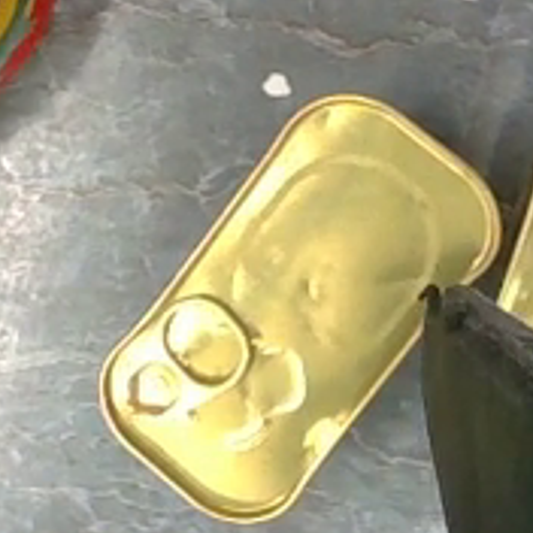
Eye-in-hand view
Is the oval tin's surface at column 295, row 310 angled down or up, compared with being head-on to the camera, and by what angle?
Down by 6 degrees.

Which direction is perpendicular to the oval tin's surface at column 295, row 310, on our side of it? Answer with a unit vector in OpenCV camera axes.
x=-0.12, y=0.06, z=-0.99

